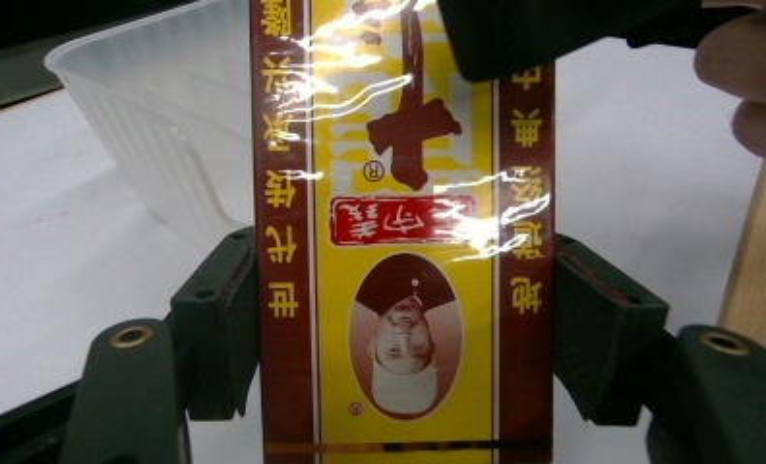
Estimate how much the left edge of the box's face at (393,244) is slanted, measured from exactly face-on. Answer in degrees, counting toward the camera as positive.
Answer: 5
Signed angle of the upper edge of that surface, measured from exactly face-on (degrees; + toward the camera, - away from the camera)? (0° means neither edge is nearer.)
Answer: 3
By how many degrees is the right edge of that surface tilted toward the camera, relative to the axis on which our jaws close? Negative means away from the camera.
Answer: 0
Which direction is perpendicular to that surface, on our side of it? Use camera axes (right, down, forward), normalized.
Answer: (0.06, 0.03, -1.00)
